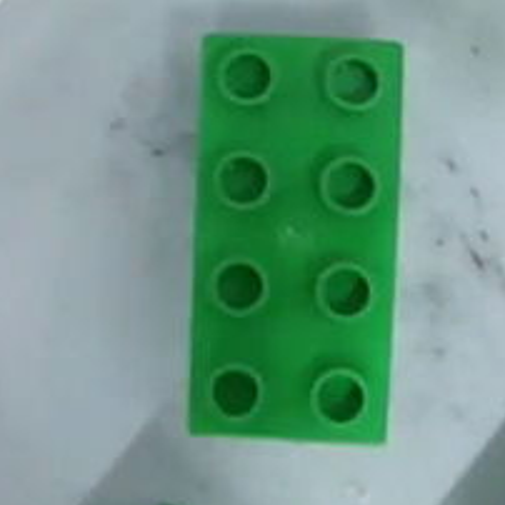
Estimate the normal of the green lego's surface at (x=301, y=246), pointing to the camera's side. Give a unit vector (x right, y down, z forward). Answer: [-0.04, 0.01, -1.00]
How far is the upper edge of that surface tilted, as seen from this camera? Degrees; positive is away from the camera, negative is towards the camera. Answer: 0
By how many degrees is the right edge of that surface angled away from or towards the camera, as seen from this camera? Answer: 0 degrees.
